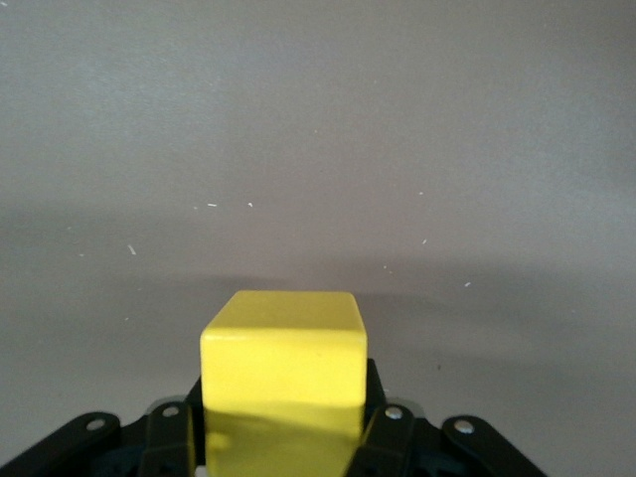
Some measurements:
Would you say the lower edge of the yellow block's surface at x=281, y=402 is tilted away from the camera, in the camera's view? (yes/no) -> Yes
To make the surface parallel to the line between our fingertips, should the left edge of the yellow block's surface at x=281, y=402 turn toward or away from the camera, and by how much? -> Turn it 1° away from the camera
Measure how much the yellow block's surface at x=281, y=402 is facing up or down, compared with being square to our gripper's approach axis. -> 0°
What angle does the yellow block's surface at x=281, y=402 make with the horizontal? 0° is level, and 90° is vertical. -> 3°
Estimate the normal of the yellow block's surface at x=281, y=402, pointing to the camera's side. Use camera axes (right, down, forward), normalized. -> [0.01, 0.11, -0.99]
